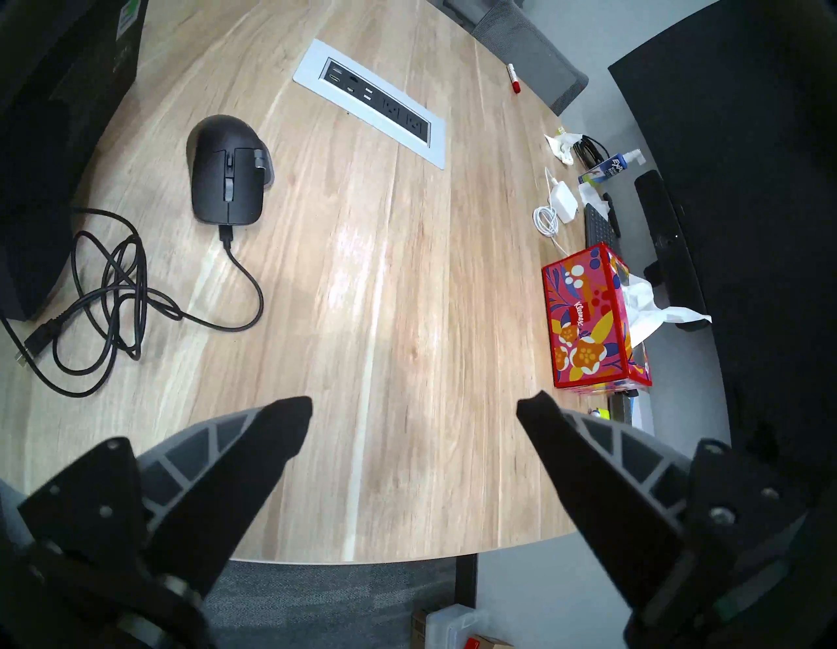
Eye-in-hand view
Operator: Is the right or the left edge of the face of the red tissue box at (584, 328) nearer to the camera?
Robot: Right.
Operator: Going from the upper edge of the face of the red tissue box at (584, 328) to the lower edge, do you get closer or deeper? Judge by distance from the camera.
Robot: Closer.
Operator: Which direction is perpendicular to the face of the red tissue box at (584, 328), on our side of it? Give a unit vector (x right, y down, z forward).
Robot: x=-0.78, y=-0.23, z=-0.58
